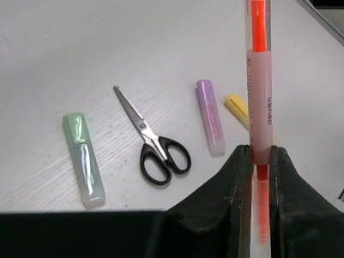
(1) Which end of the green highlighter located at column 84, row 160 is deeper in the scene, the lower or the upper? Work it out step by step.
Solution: Ends: lower column 96, row 207; upper column 71, row 113
Axis, upper to lower (right, down, forward): [0.30, 0.91, -0.28]
Result: The upper end.
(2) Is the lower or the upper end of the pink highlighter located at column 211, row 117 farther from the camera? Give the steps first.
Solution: Ends: lower column 218, row 155; upper column 203, row 79
Axis, upper to lower (right, down, forward): [0.15, 0.94, -0.30]
Result: The upper end.
